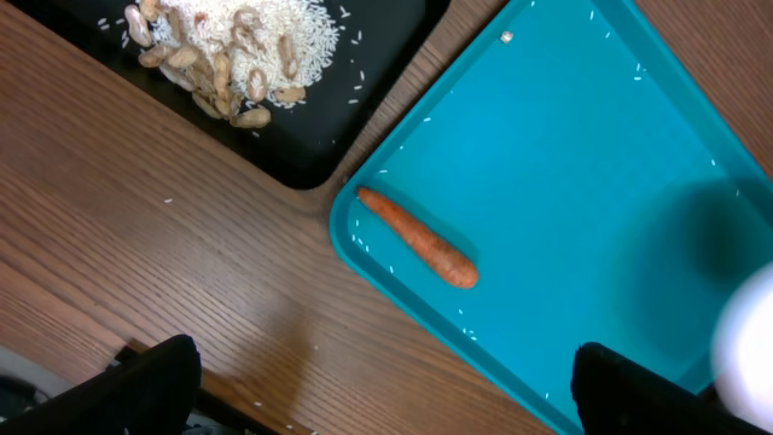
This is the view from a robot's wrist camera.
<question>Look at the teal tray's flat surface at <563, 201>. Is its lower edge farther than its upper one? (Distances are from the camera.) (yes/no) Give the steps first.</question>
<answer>Normal (right, down, forward): x=0.09, y=0.25, z=-0.96
Result: Yes.</answer>
